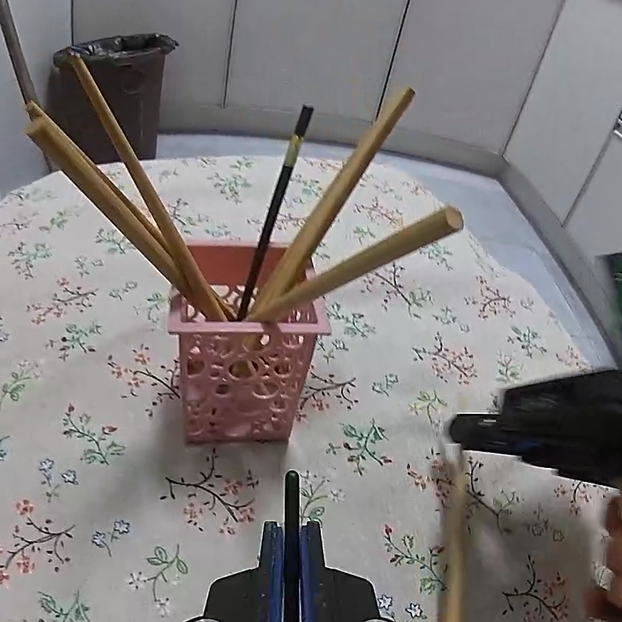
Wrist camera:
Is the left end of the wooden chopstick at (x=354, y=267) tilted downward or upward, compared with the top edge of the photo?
Down
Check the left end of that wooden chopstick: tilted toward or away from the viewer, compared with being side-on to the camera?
Away
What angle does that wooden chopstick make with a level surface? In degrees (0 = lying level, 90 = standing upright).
55 deg
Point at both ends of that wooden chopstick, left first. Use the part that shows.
(x=249, y=323) and (x=460, y=214)
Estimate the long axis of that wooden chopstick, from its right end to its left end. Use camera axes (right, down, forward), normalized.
(-0.56, 0.27, 0.78)
